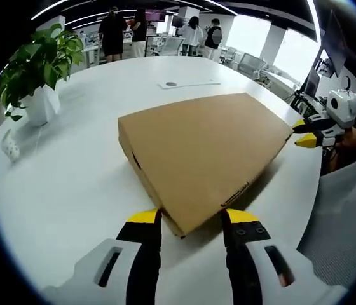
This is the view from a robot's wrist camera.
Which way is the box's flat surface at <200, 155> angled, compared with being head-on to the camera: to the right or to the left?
Right.
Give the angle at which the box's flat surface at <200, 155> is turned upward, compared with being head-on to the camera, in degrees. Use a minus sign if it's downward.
37
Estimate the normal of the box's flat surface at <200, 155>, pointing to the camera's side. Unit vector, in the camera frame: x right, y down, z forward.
[0.12, -0.60, -0.79]
